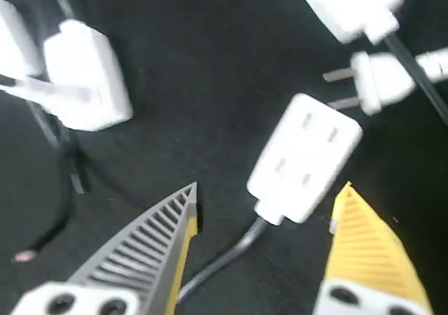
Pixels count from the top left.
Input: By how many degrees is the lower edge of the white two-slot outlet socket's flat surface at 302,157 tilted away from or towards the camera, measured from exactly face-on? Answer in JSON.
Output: {"direction": "away", "degrees": 3}
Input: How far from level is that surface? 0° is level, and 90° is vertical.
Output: 4 degrees
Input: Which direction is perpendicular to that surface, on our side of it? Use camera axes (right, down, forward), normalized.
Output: x=-0.31, y=0.06, z=-0.95
